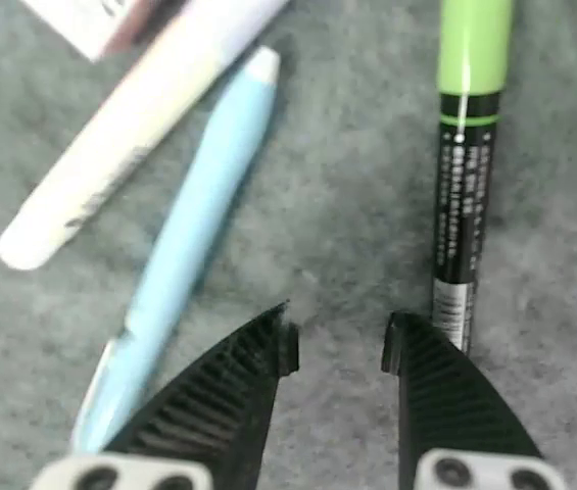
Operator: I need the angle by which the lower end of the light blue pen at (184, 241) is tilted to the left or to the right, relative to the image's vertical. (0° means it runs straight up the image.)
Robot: 24° left
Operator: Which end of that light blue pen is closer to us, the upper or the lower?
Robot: upper
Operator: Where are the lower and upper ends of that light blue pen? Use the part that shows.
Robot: (89, 455) and (270, 48)
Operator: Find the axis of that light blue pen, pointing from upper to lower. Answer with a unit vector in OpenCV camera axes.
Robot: (-0.44, 0.79, 0.44)
